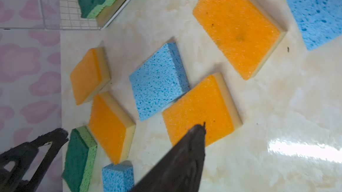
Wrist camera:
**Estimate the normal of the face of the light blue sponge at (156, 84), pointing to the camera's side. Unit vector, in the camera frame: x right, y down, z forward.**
x=-0.81, y=0.22, z=-0.54

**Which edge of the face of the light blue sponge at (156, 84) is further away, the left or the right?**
The left edge.

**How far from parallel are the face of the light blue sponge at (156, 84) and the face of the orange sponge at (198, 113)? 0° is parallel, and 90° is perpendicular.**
0 deg.

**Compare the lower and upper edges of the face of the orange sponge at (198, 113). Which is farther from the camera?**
The lower edge.

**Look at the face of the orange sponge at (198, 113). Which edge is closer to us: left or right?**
The right edge.

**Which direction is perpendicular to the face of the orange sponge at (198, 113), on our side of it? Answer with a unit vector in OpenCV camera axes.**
x=-0.81, y=0.21, z=-0.54

